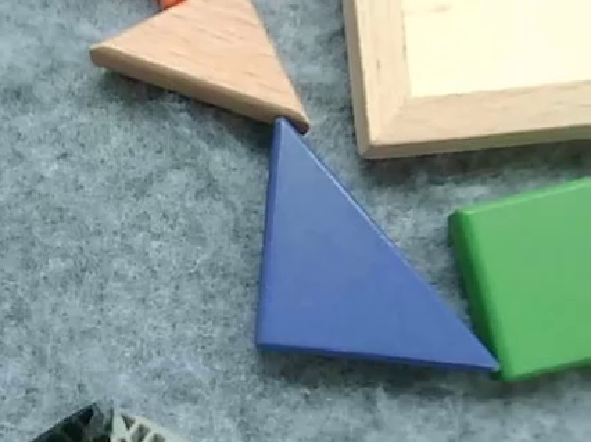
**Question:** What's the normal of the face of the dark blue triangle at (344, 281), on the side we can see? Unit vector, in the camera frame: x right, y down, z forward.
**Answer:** [0.16, -0.25, -0.95]

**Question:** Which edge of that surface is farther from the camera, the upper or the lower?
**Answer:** upper

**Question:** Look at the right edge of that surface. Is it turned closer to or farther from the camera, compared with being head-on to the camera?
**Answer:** farther

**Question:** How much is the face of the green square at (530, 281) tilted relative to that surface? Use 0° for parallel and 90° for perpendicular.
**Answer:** 4 degrees

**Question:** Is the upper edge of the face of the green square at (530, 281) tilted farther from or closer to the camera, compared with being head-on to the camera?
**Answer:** farther

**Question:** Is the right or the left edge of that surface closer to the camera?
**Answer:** left

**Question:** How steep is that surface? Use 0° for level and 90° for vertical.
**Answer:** 4 degrees

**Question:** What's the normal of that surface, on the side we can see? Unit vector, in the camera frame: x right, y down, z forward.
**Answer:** [0.10, -0.23, -0.97]

